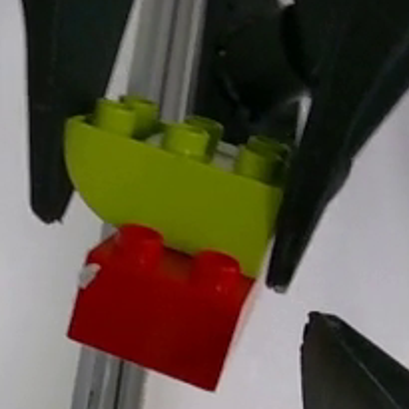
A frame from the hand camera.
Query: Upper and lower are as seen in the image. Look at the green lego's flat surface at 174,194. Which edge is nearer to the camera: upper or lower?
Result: The upper edge.
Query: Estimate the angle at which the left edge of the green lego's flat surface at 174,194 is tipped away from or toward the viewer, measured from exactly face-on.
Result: Away from the viewer by 15°.
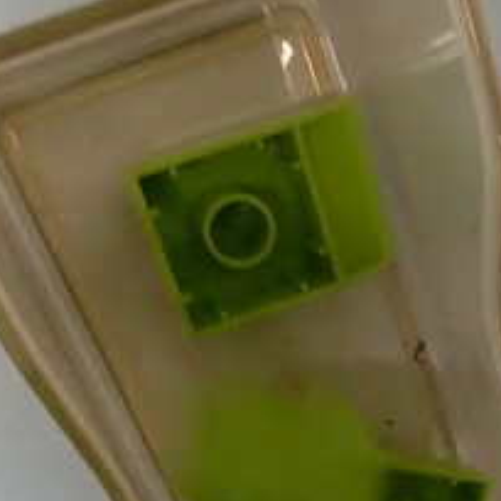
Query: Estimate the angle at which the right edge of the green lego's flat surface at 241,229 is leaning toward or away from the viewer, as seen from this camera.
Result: Away from the viewer by 9°.
